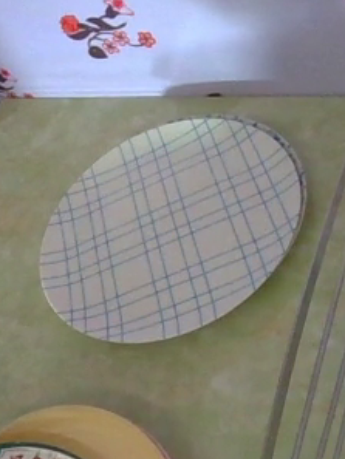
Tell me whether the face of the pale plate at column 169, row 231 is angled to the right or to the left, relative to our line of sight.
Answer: left
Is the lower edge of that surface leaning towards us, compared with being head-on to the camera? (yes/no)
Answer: yes
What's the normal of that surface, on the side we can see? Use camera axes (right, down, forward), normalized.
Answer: x=-0.36, y=-0.59, z=-0.72
